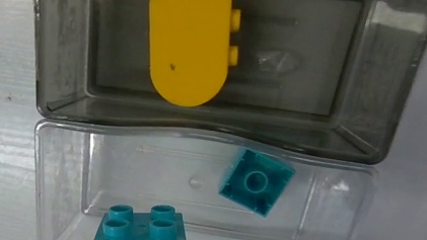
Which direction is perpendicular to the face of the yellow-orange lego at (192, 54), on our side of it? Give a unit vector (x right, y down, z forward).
x=0.02, y=0.16, z=-0.99
